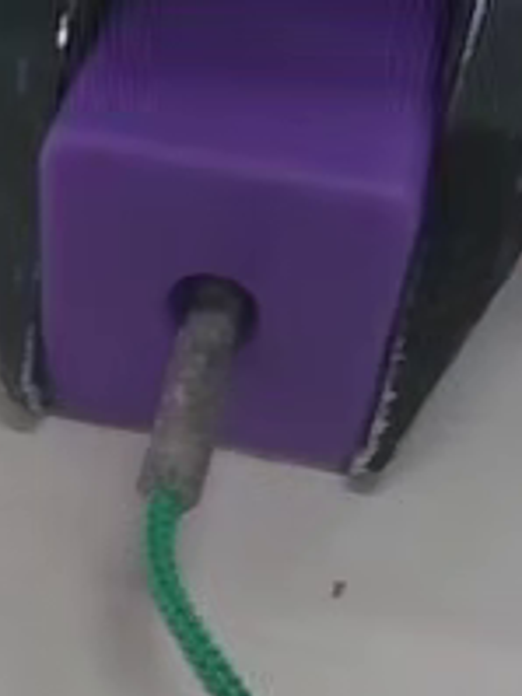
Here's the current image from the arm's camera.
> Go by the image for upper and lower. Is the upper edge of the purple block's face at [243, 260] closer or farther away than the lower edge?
Closer.
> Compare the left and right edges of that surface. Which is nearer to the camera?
The right edge.
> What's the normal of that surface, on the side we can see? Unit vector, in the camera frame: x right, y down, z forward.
x=-0.16, y=0.63, z=-0.76
